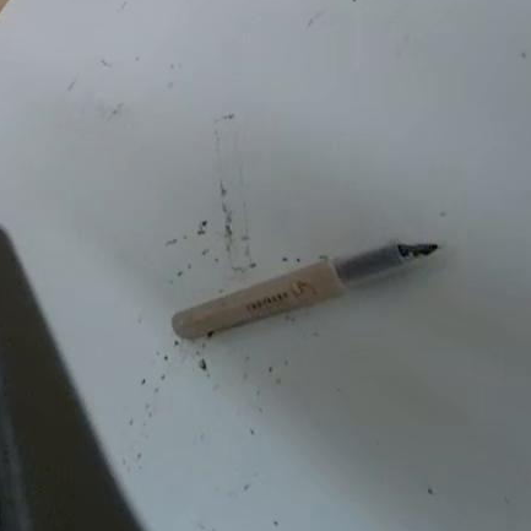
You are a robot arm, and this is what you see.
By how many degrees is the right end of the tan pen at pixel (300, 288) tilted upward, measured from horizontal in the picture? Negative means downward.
18

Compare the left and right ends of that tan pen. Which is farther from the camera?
Left.

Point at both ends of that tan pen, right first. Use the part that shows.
(435, 243) and (173, 330)

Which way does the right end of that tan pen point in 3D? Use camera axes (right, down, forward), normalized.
x=0.86, y=-0.34, z=-0.37

